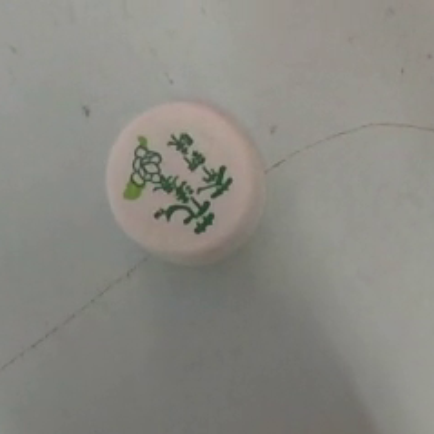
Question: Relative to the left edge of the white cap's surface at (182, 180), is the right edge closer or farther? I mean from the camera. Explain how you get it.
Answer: Normal (right, down, forward): (-0.18, -0.18, -0.97)
Result: closer

